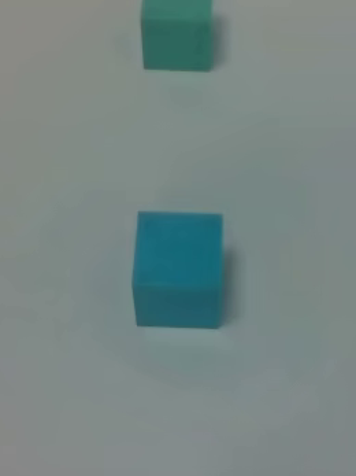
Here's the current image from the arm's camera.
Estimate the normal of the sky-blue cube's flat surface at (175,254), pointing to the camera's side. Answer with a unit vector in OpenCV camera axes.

(0.02, -0.56, -0.83)

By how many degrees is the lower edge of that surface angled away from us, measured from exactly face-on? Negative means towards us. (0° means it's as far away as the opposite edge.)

-33

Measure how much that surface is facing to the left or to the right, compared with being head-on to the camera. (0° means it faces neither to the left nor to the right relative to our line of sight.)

1 degree right

